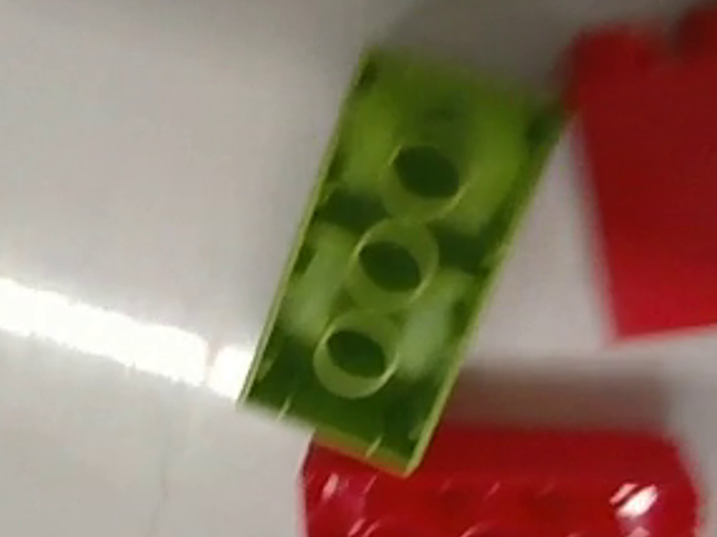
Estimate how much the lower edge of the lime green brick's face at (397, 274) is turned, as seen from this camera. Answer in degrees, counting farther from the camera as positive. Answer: 12
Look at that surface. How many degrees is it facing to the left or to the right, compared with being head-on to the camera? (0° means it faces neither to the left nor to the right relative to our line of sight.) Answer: left by 7°
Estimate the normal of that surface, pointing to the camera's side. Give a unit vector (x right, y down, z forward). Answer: (-0.15, 0.21, -0.97)
